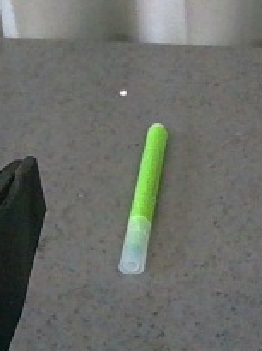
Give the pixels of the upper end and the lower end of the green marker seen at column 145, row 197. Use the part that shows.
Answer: column 159, row 124 and column 129, row 274
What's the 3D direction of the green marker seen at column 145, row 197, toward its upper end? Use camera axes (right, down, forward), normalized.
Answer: (0.15, -0.71, 0.68)
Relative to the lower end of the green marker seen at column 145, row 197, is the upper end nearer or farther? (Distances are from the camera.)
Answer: farther
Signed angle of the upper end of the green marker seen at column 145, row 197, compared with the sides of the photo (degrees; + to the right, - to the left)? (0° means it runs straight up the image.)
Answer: 11
